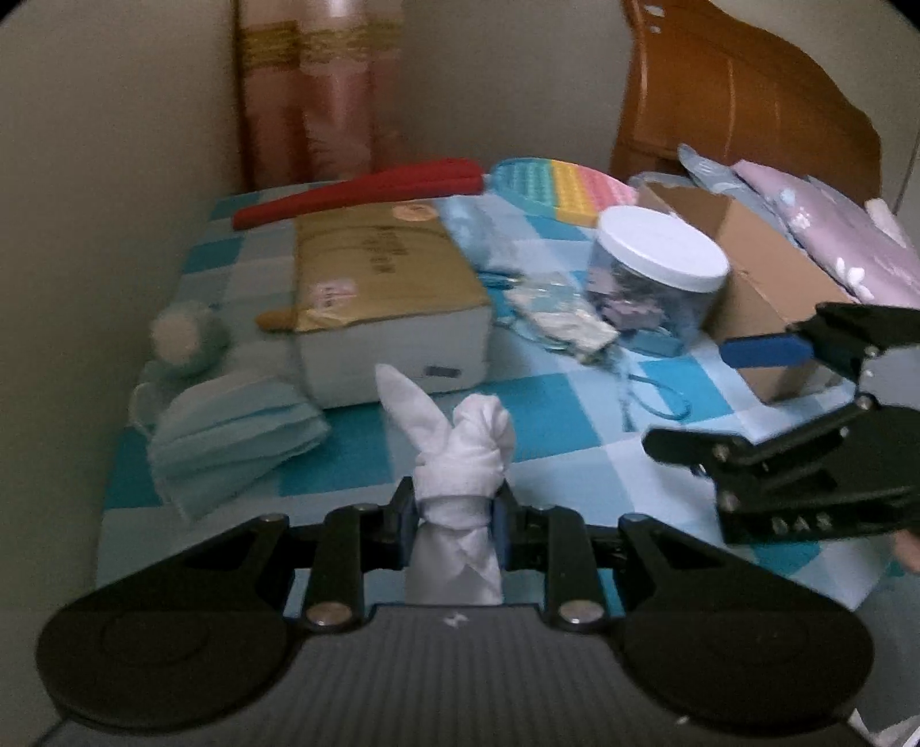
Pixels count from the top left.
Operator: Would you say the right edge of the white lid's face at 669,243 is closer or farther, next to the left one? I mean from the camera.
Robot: Farther
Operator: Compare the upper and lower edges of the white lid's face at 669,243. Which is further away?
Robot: Upper
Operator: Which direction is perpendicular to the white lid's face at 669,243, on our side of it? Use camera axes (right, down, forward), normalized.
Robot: x=0.07, y=-0.68, z=-0.73
